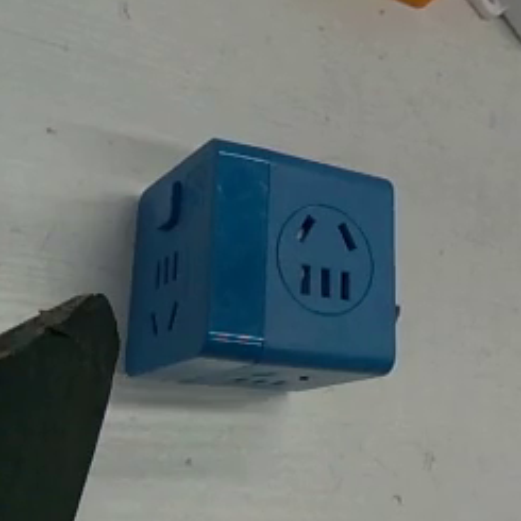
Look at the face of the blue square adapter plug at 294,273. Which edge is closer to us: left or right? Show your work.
Normal (right, down, forward): [0.43, -0.21, -0.88]
Result: The left edge.

